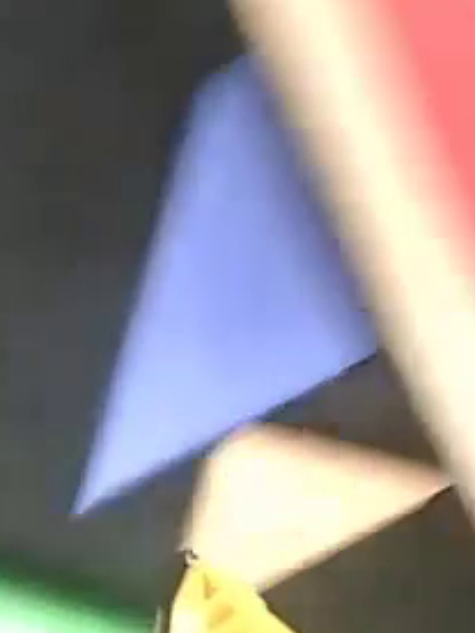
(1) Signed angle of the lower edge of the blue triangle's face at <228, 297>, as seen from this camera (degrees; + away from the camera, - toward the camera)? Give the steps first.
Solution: Normal (right, down, forward): [0.11, 0.15, -0.98]
Result: 8
